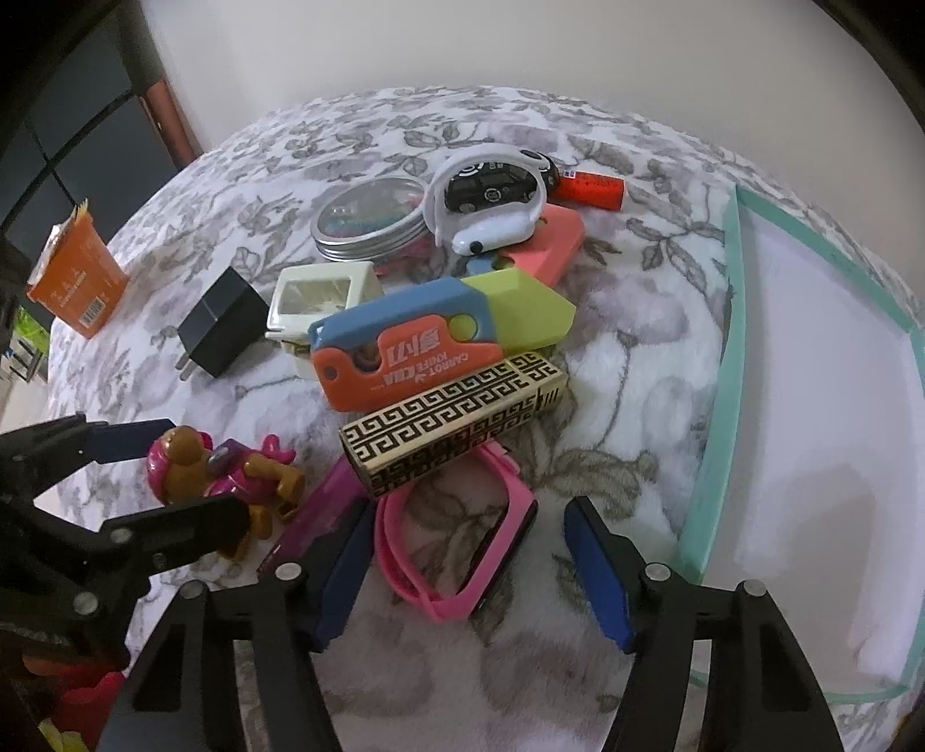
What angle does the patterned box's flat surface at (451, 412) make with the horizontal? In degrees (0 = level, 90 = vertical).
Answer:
22 degrees
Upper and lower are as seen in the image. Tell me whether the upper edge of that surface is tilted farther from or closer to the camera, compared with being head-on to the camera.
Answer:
farther from the camera
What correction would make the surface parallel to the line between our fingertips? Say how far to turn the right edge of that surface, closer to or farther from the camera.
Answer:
turn it 2 degrees closer to the camera
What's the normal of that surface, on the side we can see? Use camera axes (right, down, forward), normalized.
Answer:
(0.03, -0.78, -0.63)
